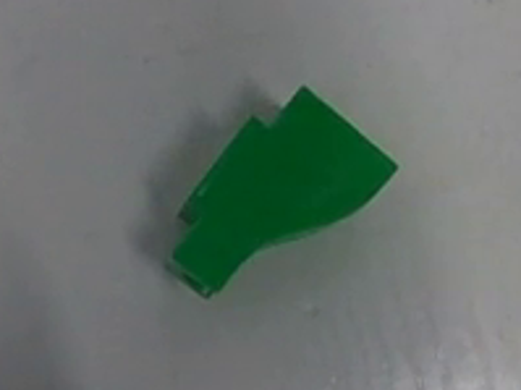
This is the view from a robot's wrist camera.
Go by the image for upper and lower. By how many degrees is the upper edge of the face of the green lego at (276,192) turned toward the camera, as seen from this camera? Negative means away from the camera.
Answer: -6
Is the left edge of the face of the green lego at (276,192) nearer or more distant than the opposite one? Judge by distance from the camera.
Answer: Nearer
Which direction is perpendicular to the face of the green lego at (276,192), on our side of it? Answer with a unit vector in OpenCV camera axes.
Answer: [0.14, -0.11, -0.98]
